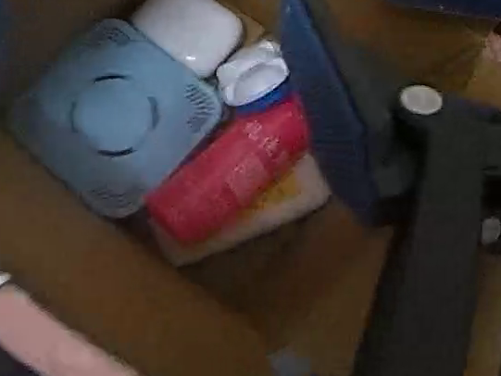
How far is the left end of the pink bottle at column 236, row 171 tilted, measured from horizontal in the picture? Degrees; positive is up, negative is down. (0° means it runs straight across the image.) -40
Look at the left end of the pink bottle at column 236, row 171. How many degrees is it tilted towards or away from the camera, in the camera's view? towards by 10°
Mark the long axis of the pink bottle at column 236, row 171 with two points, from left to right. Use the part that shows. column 161, row 229 and column 306, row 109
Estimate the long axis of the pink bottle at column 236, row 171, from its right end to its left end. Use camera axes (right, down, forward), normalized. x=-0.73, y=0.66, z=-0.17
